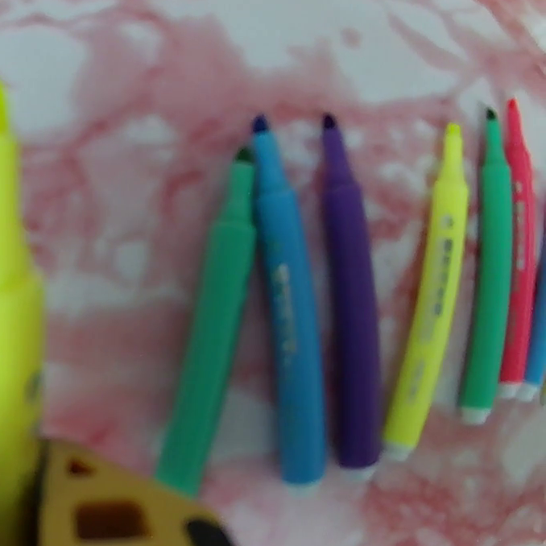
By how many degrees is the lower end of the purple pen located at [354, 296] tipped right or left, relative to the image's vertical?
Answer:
5° right
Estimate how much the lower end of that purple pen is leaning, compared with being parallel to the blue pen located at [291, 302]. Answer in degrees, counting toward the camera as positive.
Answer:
2
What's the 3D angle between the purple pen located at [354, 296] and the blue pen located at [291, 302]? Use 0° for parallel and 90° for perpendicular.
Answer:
3°
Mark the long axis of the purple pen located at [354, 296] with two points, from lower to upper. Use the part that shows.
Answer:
[354, 476] and [325, 114]
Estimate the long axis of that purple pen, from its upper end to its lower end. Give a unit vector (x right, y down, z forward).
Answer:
[0.12, 0.99, -0.05]
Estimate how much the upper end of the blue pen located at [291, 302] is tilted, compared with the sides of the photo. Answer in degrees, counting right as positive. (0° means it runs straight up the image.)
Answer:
-7
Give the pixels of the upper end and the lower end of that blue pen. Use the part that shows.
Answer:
[255, 116] and [300, 487]
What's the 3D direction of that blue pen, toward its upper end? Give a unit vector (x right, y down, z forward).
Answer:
[-0.17, -0.98, 0.03]
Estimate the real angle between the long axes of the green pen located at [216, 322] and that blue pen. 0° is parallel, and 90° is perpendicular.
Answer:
20°
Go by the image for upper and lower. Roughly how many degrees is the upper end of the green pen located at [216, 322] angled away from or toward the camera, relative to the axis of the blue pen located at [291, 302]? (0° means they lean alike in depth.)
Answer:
5° away from the camera
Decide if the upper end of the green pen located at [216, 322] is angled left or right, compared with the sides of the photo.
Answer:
right
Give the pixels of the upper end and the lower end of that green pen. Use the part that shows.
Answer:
[243, 147] and [171, 492]
